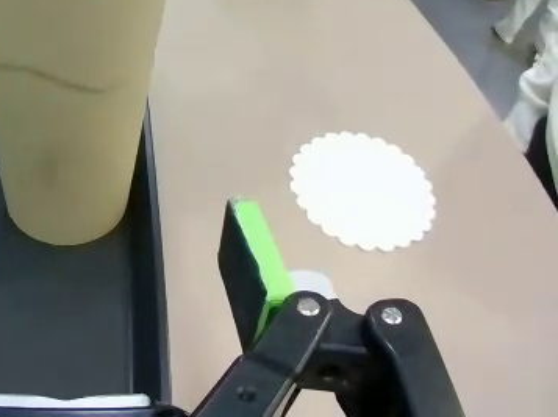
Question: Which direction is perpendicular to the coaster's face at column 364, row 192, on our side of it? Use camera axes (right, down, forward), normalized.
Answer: (0.24, -0.65, -0.72)

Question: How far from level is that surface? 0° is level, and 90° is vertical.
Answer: 0 deg

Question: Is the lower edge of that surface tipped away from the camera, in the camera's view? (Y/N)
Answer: N

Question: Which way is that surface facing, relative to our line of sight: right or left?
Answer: right

